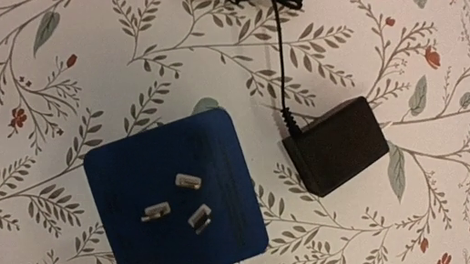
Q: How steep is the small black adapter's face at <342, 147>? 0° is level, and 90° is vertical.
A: 2°
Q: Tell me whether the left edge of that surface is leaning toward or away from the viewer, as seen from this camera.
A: toward
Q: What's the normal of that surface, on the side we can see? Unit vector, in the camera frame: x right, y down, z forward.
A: x=0.11, y=-0.02, z=-0.99
